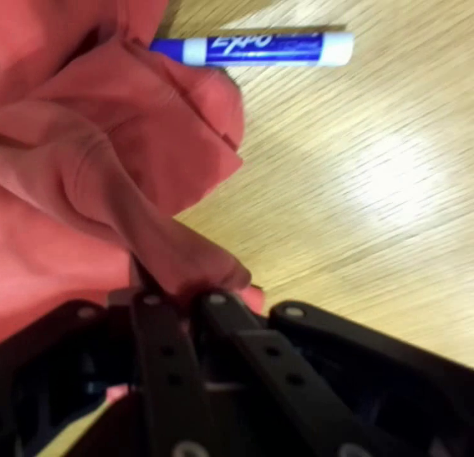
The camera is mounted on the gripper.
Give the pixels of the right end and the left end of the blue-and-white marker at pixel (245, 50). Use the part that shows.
(352, 49) and (150, 52)

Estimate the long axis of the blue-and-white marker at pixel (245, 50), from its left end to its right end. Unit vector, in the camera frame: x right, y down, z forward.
x=0.99, y=0.08, z=0.08

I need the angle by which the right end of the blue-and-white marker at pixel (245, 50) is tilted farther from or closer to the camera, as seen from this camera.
farther by 4°

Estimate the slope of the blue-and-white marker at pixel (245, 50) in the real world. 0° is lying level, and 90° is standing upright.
3°

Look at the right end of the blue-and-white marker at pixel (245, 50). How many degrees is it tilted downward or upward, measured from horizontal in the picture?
up by 1°

